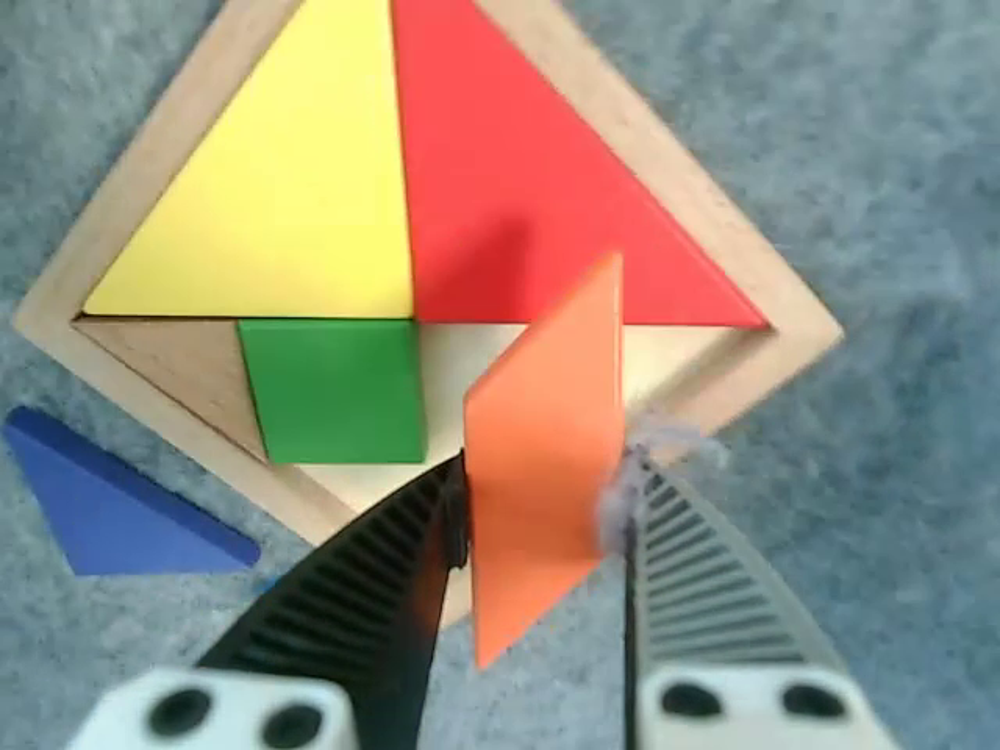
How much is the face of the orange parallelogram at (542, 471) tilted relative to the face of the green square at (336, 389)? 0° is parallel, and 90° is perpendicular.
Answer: 7°.
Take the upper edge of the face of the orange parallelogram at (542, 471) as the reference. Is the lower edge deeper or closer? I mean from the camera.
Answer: Deeper.
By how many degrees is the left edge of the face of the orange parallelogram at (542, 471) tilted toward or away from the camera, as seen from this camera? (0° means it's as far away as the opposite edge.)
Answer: Away by 5°.
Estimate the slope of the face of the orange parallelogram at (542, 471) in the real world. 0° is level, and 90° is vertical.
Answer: 7°.
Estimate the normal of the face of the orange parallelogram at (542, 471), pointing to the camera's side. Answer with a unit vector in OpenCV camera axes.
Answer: (-0.12, 0.35, -0.93)
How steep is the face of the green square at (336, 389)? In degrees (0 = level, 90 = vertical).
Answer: 0°.
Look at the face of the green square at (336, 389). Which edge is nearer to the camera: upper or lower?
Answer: Upper.
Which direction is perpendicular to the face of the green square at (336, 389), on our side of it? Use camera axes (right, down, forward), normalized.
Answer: (-0.06, 0.44, -0.90)
